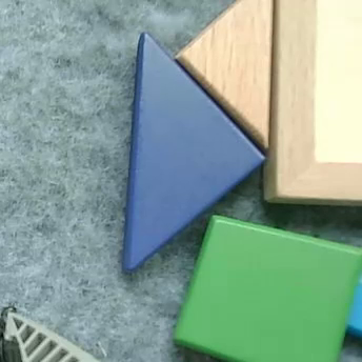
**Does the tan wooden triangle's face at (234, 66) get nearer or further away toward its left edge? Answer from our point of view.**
nearer

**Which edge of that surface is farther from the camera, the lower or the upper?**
upper

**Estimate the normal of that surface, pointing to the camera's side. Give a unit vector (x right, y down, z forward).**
x=0.22, y=-0.21, z=-0.95

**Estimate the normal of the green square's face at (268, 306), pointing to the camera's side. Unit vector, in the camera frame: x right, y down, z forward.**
x=-0.05, y=-0.33, z=-0.94

